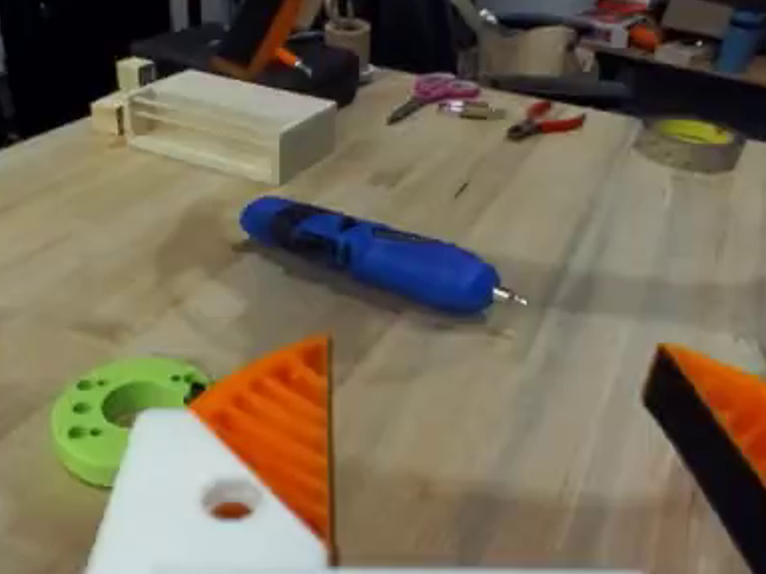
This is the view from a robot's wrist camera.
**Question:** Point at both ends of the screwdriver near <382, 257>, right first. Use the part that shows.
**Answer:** <525, 304> and <243, 211>

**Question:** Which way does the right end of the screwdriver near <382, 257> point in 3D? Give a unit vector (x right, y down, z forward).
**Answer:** (0.87, 0.31, -0.39)

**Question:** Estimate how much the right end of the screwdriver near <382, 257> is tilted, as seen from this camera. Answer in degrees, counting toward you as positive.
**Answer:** 25

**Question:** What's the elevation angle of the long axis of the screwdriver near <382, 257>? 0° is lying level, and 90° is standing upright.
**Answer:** 1 degree

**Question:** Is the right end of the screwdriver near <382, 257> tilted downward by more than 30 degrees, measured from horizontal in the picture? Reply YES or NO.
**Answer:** NO

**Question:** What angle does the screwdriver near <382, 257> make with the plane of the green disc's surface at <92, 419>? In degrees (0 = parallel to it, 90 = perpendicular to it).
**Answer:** 2 degrees

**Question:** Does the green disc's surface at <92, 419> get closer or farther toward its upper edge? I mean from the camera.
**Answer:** farther

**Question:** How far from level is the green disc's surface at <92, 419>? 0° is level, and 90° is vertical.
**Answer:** 0 degrees

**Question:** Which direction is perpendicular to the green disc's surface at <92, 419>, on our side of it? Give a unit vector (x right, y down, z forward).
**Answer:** (0.10, -0.85, -0.52)

